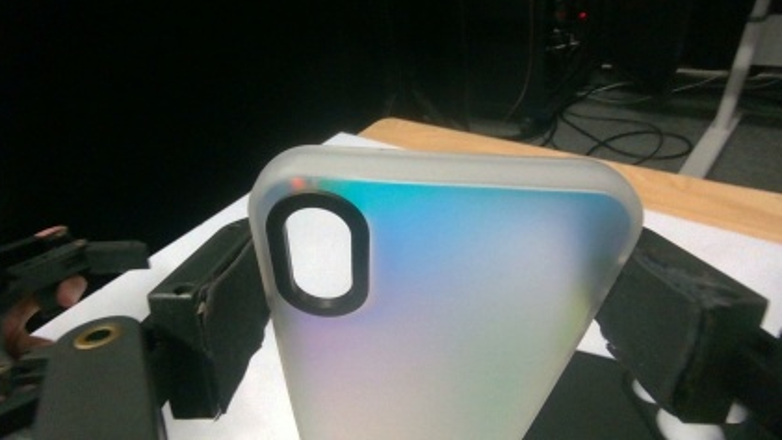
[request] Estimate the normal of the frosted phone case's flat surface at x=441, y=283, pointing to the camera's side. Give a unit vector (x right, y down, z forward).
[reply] [-0.01, 0.55, -0.84]
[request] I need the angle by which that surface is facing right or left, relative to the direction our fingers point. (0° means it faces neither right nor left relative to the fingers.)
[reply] left by 1°
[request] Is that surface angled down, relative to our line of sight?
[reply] yes
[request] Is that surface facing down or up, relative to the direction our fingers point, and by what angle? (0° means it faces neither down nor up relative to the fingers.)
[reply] down by 15°
